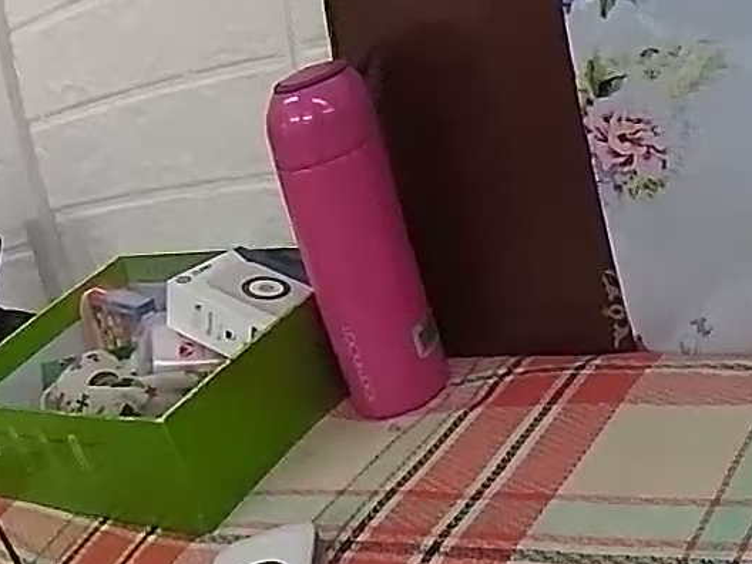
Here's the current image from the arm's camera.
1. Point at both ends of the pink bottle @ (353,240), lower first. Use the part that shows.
(412,410) and (306,68)
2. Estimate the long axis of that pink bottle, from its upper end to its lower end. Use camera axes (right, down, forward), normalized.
[0.33, 0.88, 0.35]
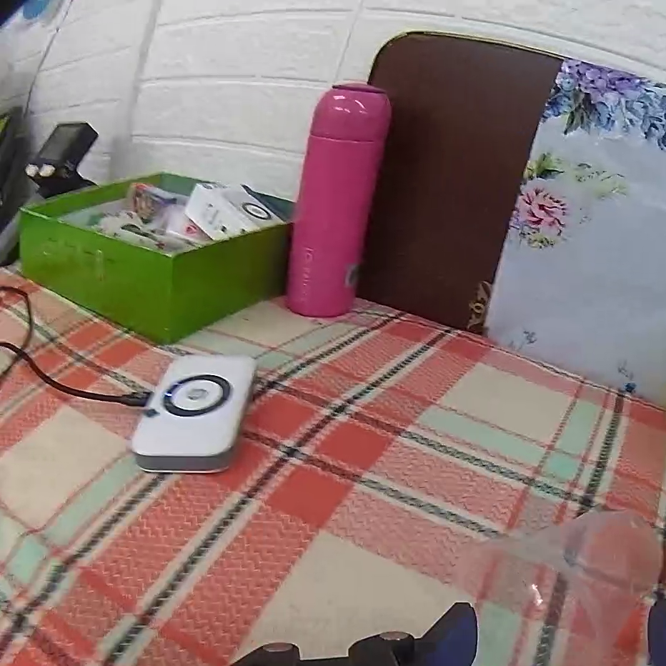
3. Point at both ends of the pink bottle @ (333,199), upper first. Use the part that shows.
(355,83) and (321,317)
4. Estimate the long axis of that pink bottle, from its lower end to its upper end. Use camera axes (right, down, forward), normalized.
[0.05, -0.89, -0.45]
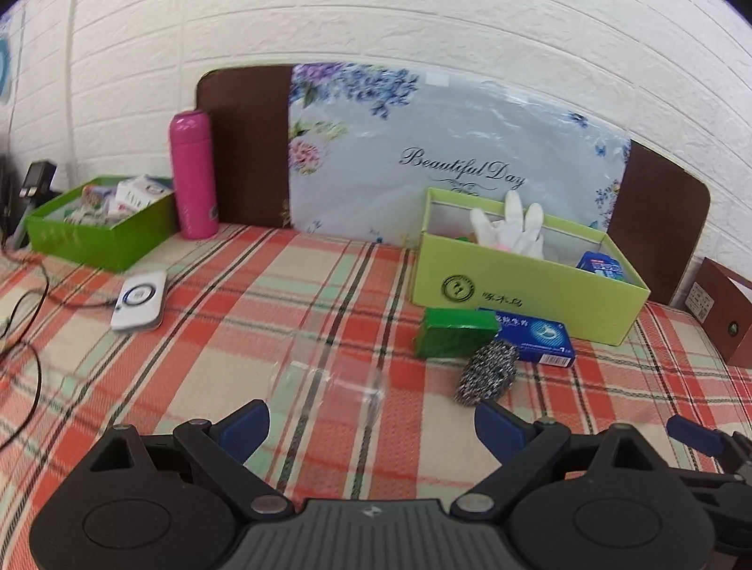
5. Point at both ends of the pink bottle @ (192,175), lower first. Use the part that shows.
(201,239) and (188,111)
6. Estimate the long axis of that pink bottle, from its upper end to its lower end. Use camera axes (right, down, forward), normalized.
[-0.11, 0.82, 0.56]
